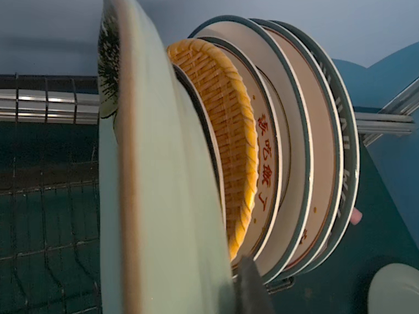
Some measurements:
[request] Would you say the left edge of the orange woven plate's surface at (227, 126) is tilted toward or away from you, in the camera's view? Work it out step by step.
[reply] Normal (right, down, forward): [-0.73, -0.04, -0.69]
Result: Away from me
